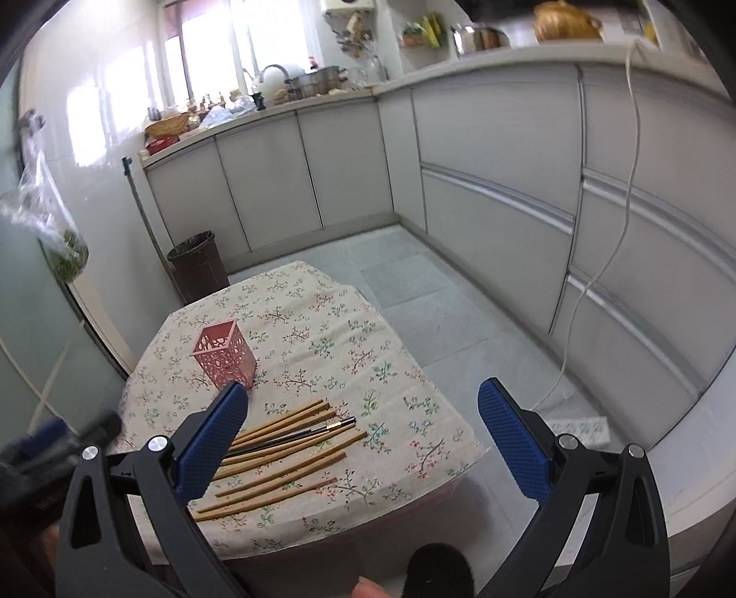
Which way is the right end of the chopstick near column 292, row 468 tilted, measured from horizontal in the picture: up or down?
Up
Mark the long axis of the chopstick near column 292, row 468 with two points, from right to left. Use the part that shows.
column 366, row 432 and column 216, row 496
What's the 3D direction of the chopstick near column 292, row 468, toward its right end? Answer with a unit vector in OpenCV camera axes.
[0.87, -0.39, 0.30]
